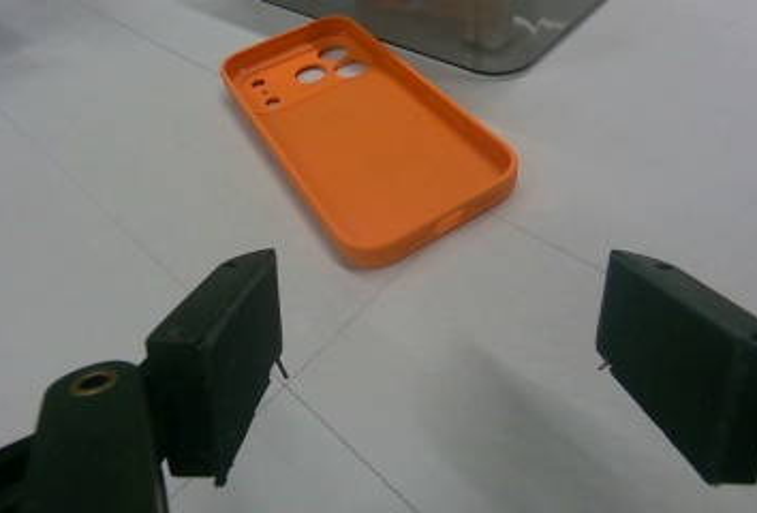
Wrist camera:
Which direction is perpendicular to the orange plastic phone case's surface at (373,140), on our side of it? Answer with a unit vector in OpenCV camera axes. x=-0.14, y=-0.58, z=-0.80
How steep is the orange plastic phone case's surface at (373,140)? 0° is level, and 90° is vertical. 1 degree
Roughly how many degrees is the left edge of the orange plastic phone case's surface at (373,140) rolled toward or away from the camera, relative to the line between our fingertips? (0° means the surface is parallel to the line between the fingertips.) away from the camera by 7 degrees
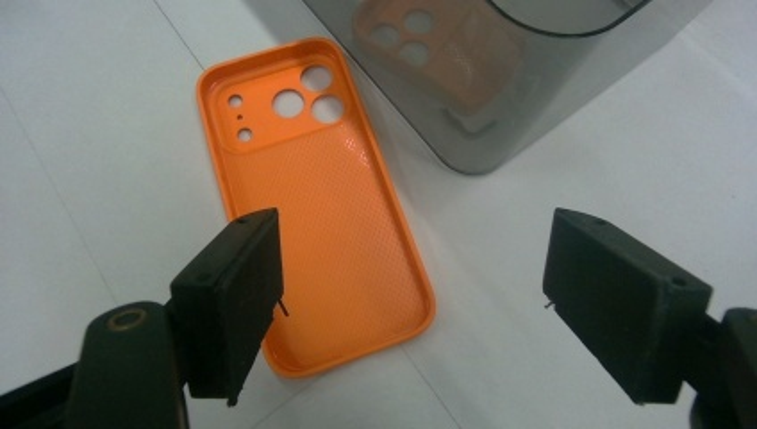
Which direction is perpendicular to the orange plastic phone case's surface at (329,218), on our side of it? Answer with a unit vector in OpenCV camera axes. x=0.01, y=-0.27, z=-0.96
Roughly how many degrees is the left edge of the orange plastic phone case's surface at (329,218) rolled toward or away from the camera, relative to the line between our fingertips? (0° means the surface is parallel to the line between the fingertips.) 0 degrees
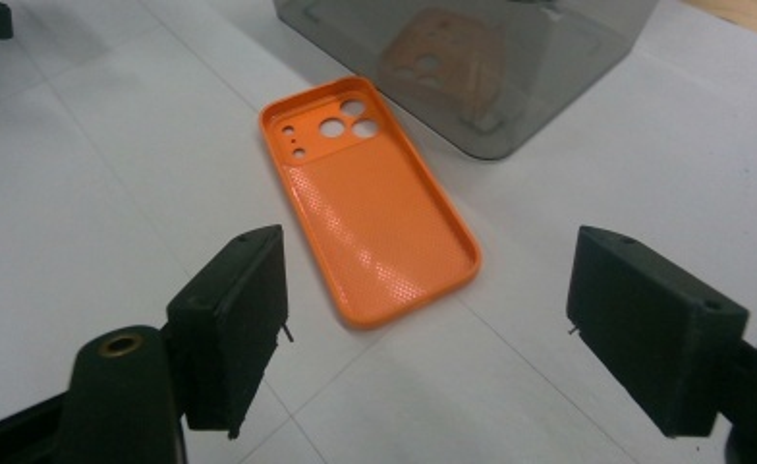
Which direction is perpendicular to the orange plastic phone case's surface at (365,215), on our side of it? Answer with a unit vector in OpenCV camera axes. x=-0.06, y=-0.49, z=-0.87
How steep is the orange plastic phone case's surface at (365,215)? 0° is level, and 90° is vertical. 1 degree
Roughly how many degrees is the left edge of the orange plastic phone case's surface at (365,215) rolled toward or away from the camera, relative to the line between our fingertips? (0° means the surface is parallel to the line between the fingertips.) away from the camera by 3 degrees
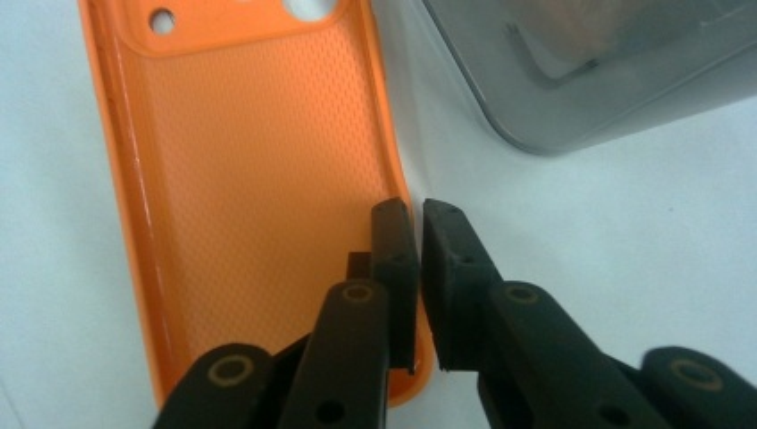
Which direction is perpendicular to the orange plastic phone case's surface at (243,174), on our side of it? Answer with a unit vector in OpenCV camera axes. x=0.03, y=-0.01, z=-1.00
